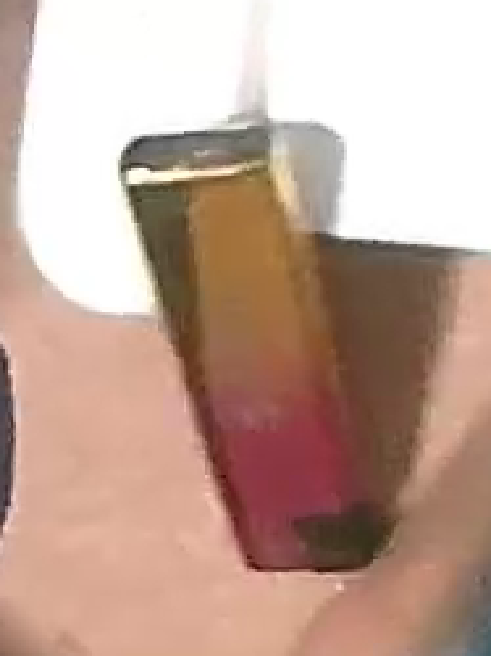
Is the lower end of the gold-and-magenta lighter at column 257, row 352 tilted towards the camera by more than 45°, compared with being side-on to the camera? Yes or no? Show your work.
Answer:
Ends: lower column 323, row 578; upper column 193, row 123
Axis, upper to lower (right, down, forward): [0.22, 0.79, 0.57]
Result: No
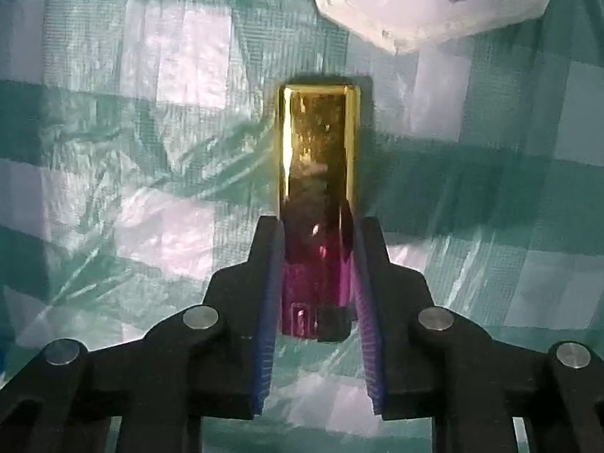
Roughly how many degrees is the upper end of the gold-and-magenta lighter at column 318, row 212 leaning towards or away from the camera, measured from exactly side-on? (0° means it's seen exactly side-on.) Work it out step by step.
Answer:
Ends: upper column 320, row 82; lower column 316, row 341
Axis, lower to upper (right, down, forward): [0.01, -0.95, -0.31]
Result: 18° towards
